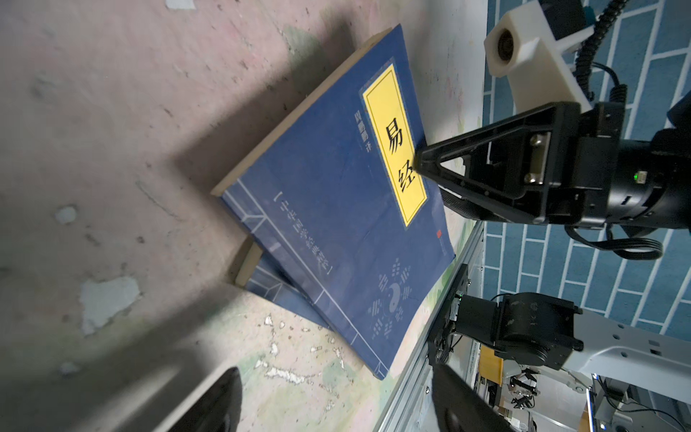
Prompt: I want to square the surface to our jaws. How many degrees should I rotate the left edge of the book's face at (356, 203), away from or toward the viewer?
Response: turn it 44 degrees away from the viewer

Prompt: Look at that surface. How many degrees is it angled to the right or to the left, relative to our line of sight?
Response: 50 degrees to the right

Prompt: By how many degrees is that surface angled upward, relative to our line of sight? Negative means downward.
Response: -6

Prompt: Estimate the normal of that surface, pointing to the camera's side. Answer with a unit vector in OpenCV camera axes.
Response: [0.73, 0.10, -0.67]

